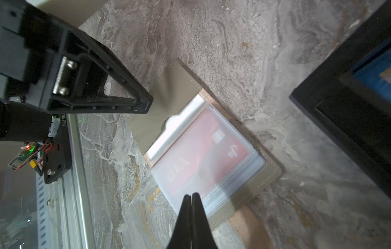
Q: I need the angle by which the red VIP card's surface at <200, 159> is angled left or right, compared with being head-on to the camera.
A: 18° left
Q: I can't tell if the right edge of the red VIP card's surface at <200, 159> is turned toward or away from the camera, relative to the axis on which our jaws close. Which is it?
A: toward the camera
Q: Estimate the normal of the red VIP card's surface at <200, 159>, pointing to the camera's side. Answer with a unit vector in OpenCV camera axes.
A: x=-0.34, y=-0.11, z=-0.93
